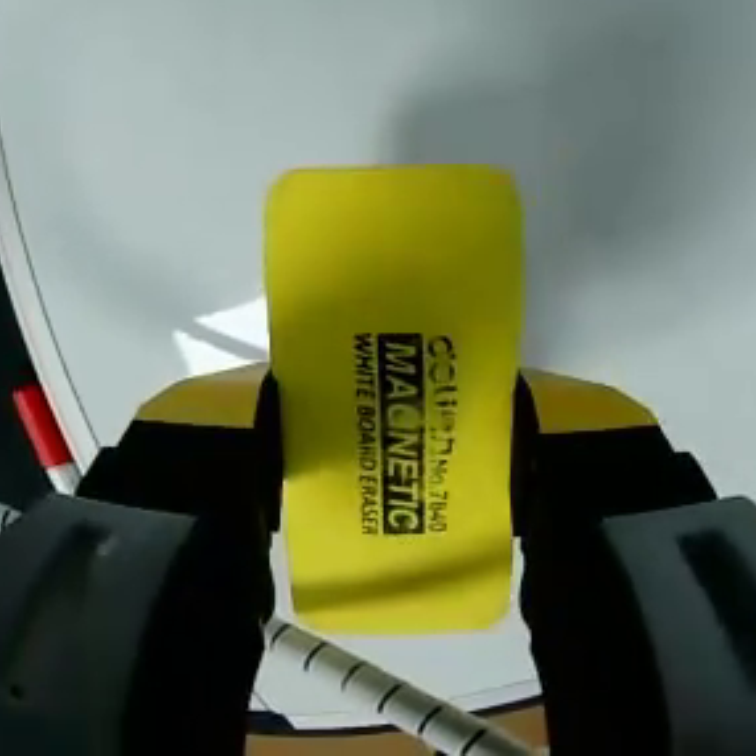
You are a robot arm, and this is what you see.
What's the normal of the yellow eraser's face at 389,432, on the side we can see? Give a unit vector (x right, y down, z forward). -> x=-0.02, y=0.29, z=-0.96
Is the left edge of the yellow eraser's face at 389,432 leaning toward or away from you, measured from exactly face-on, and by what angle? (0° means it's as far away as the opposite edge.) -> 0°
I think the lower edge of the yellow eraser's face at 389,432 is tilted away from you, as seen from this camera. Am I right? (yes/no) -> Yes
